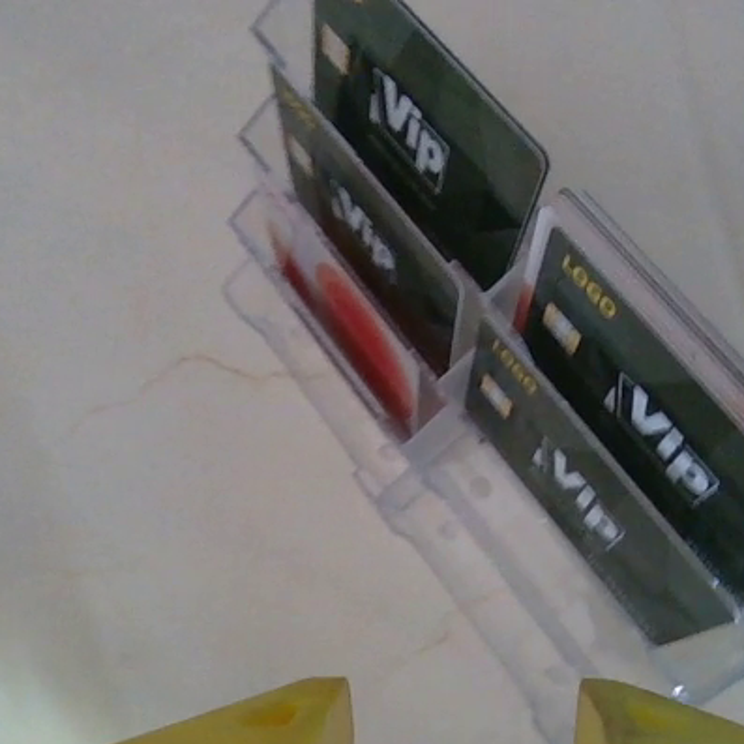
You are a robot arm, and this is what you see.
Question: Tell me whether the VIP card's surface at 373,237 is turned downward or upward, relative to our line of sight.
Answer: down

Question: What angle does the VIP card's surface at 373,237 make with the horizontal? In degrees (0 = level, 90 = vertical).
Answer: 56°

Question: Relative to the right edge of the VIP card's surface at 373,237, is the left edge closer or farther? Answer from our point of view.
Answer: farther

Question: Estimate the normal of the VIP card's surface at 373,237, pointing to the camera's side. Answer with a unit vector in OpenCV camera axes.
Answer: (-0.83, 0.47, -0.30)

